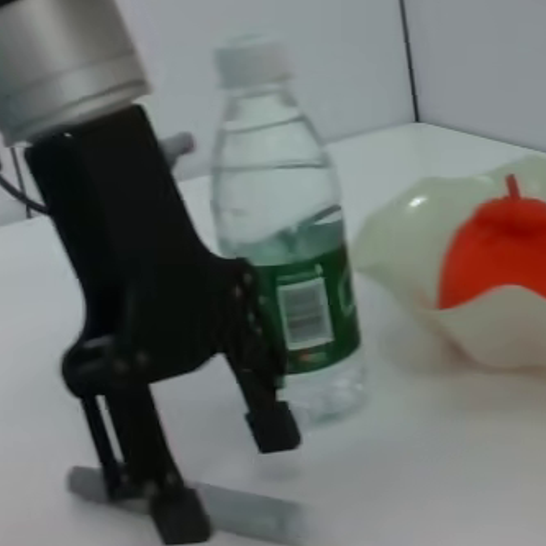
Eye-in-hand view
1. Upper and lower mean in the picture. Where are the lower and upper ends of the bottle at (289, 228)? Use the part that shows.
(343, 415) and (235, 45)
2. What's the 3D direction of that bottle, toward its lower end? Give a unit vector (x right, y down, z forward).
x=0.28, y=0.94, z=0.21
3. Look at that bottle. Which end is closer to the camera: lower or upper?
upper
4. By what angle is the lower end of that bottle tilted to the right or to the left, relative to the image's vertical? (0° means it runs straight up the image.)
right by 16 degrees
